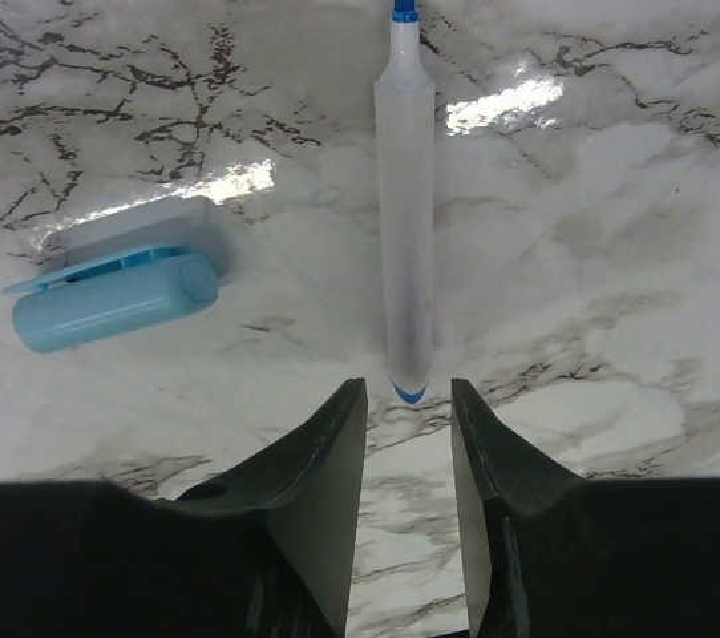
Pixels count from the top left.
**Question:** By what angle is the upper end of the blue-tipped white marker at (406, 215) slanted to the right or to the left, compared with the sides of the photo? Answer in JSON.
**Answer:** {"direction": "left", "degrees": 1}

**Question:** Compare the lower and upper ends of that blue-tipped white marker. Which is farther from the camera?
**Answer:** Lower.

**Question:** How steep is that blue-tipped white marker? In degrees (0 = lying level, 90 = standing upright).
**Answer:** 1 degree.

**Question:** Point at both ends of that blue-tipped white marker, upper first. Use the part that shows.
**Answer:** (401, 0) and (409, 403)

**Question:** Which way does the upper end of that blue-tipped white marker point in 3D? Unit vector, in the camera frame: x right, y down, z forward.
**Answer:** [-0.07, -0.79, -0.61]

